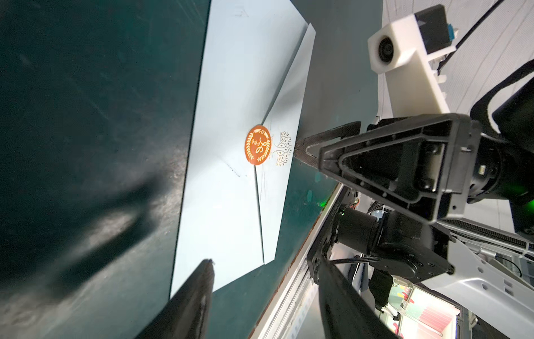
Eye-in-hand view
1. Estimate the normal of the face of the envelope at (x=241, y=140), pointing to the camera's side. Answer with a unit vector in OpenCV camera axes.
[0.76, 0.22, -0.61]
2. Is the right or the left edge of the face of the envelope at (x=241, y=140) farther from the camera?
right
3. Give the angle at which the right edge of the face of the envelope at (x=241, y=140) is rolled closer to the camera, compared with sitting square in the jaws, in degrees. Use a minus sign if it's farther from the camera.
-50
